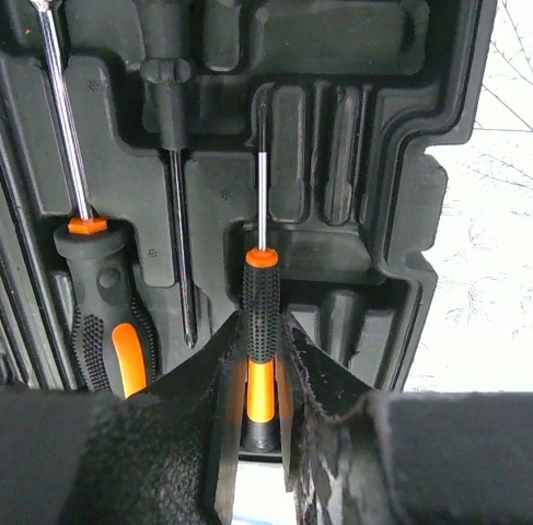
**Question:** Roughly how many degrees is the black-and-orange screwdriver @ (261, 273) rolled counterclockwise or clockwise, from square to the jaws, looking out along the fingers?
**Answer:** clockwise by 1 degree

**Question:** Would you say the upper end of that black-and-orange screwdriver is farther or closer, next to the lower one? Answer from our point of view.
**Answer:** closer

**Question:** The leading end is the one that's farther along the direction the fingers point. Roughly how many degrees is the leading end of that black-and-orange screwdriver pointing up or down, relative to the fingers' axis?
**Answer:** up by 61 degrees

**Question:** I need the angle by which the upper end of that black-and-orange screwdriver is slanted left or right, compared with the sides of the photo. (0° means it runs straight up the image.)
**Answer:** 0 degrees

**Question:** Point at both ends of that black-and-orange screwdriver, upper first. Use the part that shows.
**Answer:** (262, 97) and (260, 451)

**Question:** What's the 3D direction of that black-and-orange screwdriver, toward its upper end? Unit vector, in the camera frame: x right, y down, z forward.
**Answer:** x=0.01, y=-0.94, z=-0.35

